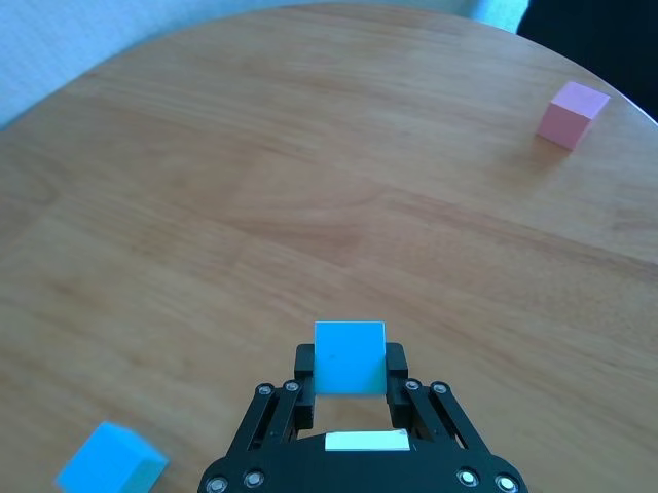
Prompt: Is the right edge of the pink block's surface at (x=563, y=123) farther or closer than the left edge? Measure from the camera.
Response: closer

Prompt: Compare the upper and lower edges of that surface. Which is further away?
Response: the lower edge

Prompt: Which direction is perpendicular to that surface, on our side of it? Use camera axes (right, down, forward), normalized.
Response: [-0.66, 0.66, -0.34]

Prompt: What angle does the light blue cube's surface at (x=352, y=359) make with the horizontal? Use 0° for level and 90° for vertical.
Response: 11 degrees

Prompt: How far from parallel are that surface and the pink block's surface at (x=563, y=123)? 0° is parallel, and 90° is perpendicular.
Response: 84 degrees

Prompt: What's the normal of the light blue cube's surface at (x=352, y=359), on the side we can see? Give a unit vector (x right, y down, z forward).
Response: [-0.03, -0.36, -0.93]

